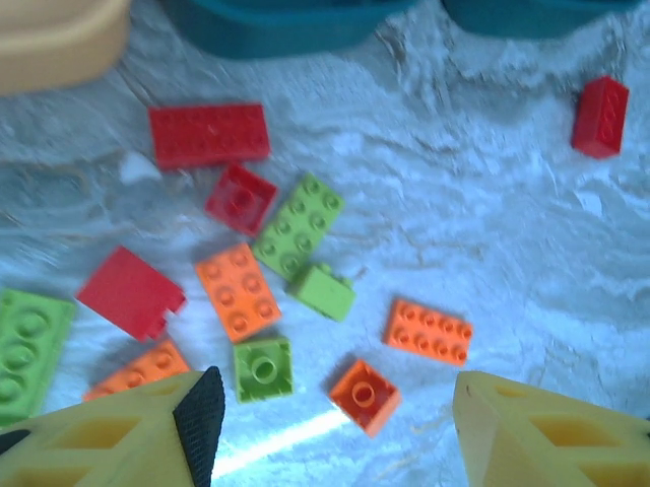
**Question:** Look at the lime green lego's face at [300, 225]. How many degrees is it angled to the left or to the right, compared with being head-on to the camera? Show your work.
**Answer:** Normal (right, down, forward): x=0.34, y=-0.06, z=-0.94
Result: 17 degrees right

